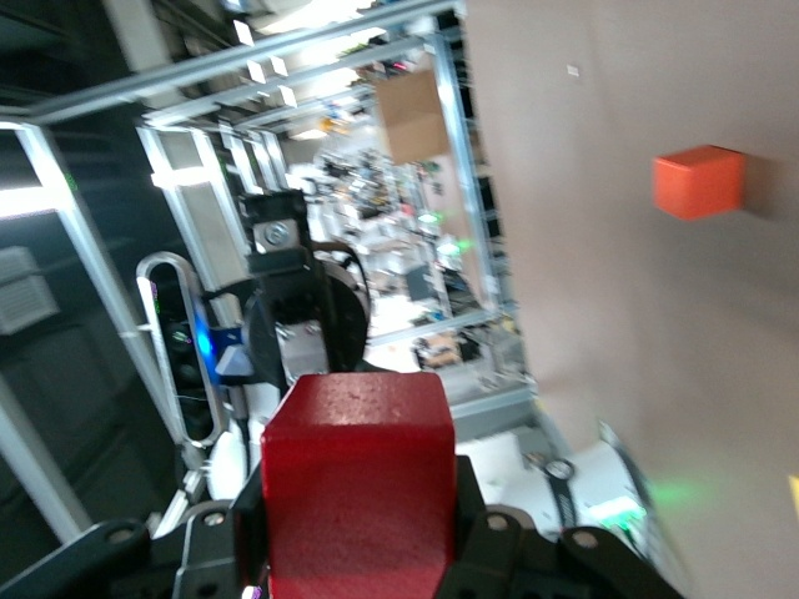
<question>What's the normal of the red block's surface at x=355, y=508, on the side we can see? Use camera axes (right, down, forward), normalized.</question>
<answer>x=-0.04, y=0.09, z=-1.00</answer>
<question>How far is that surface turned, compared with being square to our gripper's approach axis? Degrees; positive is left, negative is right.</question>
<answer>2</answer>
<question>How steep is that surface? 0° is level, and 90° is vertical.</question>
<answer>89°</answer>
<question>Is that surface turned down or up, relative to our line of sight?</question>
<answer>down</answer>
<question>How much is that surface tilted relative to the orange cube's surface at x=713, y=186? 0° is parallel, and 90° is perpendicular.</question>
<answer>22°</answer>
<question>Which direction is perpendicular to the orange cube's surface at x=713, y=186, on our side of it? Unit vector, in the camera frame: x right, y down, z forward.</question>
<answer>x=0.08, y=0.44, z=-0.90</answer>
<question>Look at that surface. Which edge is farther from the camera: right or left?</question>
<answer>the right edge</answer>
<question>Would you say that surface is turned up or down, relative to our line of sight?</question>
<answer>down</answer>
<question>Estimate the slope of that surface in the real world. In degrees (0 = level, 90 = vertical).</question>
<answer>90°</answer>
